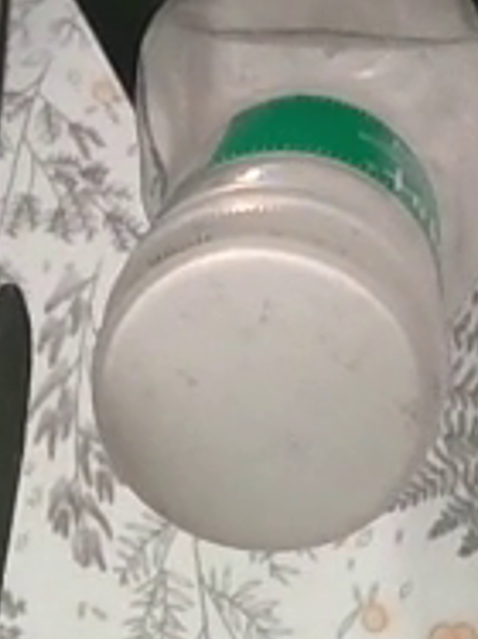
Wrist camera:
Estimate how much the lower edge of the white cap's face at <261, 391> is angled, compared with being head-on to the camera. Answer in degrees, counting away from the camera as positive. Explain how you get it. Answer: Normal (right, down, forward): x=-0.12, y=0.39, z=-0.91
Result: 26
